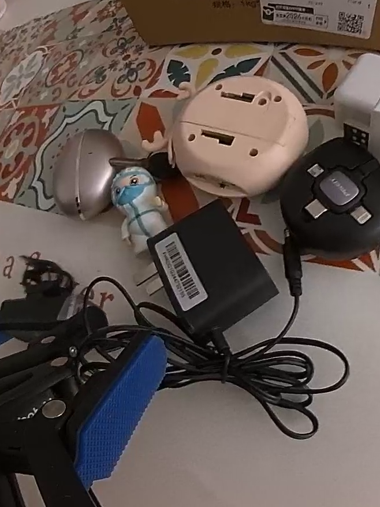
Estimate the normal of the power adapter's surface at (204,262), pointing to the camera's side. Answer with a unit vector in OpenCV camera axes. (-0.37, -0.42, -0.83)
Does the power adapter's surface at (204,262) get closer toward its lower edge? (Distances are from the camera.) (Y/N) Y
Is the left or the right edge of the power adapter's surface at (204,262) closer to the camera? right
